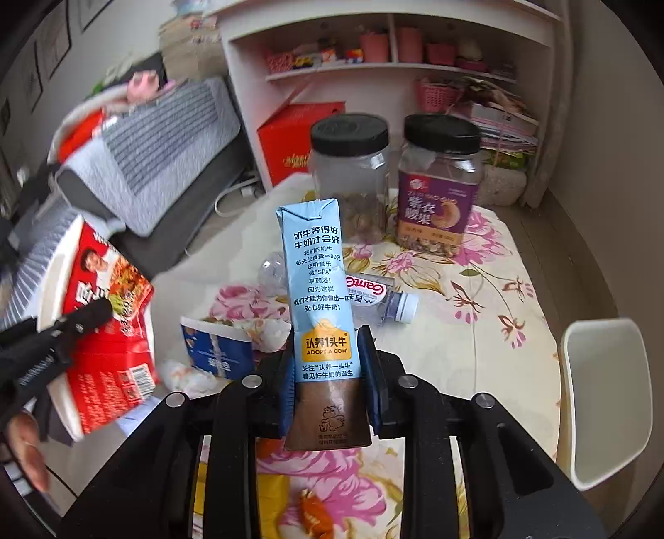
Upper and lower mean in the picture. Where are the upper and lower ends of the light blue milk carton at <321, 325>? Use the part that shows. <312, 199> and <333, 450>
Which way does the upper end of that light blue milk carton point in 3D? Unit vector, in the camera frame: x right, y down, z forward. x=-0.09, y=-0.90, z=0.43
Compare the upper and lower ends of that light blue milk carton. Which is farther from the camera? upper
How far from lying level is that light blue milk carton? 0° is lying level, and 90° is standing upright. 15°
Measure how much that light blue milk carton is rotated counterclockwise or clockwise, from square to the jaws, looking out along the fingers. 7° counterclockwise
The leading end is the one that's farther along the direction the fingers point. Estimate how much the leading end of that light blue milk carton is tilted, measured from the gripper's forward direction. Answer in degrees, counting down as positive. -50
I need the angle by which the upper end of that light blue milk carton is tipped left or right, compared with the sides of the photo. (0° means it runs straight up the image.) 5° left
